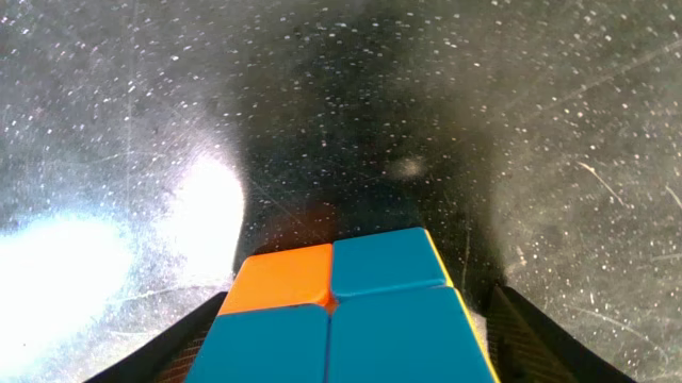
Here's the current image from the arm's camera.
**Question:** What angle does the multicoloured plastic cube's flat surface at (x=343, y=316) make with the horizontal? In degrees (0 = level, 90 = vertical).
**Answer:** 87 deg.

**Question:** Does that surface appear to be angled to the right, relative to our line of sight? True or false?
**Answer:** False.

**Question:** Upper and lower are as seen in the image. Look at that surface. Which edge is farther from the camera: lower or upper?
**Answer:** Upper.

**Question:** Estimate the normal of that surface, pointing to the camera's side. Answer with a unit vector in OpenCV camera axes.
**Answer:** x=-0.17, y=-0.91, z=-0.39

